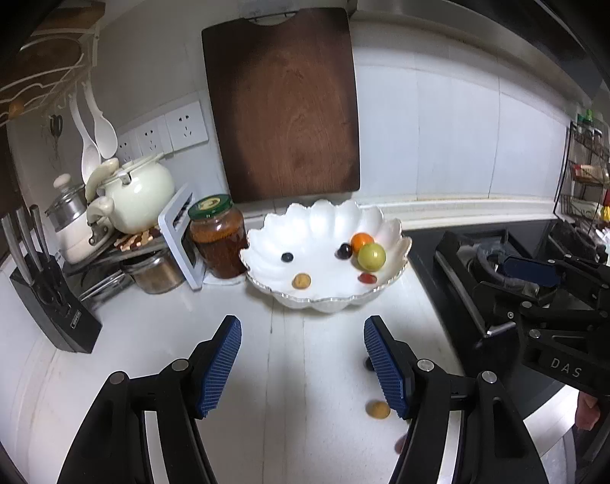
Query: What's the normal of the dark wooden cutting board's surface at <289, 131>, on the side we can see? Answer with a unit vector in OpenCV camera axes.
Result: x=0.02, y=0.55, z=-0.83
